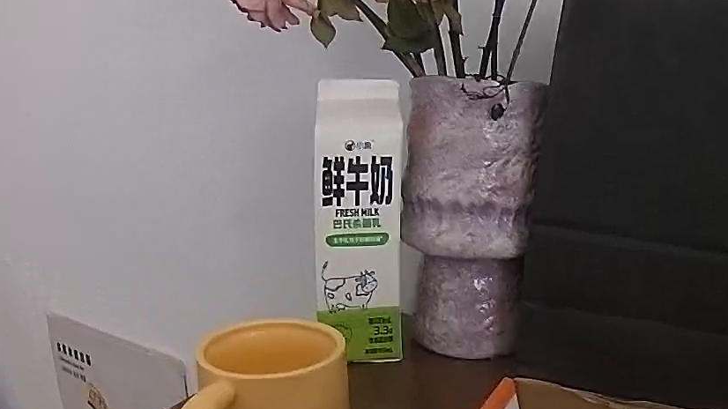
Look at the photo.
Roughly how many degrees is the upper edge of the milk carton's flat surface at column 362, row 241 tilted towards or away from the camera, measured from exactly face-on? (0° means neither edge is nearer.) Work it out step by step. Normal (right, down, forward): x=0.07, y=0.15, z=-0.99
Result: towards by 12 degrees
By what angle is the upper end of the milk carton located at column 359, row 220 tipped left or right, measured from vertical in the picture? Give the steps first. Ends: upper column 366, row 79; lower column 361, row 362
Result: right by 1 degree
